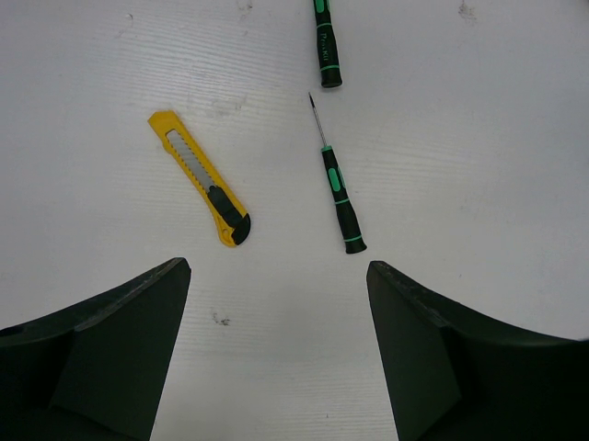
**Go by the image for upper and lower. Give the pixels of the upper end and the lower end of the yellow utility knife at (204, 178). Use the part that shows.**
(156, 112) and (248, 238)

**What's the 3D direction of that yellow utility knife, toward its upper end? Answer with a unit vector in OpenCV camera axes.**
x=-0.57, y=-0.81, z=-0.11

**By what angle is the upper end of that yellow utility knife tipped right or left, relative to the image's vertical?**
36° left.

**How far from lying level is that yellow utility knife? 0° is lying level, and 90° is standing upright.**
4°.

